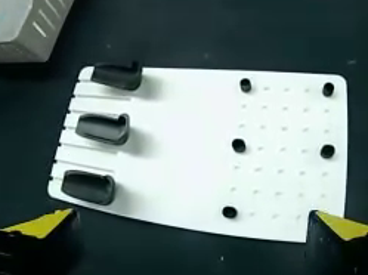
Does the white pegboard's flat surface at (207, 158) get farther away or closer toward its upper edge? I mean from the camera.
Farther away.

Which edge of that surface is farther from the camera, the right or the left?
Left.

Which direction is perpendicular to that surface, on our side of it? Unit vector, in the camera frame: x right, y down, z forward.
x=-0.27, y=-0.29, z=-0.92

